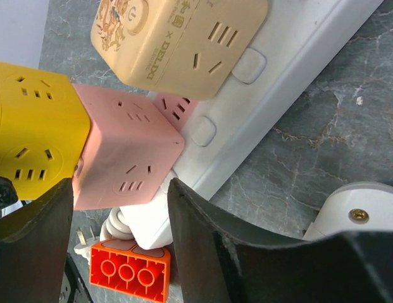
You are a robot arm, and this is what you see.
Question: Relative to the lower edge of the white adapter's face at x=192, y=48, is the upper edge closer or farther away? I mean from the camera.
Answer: Closer.

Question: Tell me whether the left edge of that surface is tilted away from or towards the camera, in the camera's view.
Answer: Towards.

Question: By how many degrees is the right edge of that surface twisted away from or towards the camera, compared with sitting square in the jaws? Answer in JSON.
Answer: {"direction": "away", "degrees": 23}

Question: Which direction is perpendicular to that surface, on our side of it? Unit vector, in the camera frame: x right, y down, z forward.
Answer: [0.54, 0.68, -0.50]

